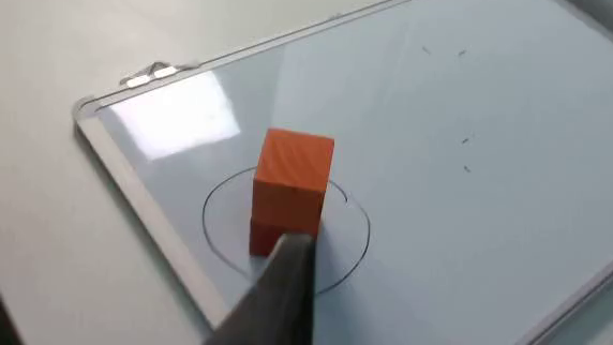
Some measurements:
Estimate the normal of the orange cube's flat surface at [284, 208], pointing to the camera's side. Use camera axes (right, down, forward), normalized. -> [-0.14, 0.79, -0.59]
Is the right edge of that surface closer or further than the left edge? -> Closer
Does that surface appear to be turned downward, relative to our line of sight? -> Yes
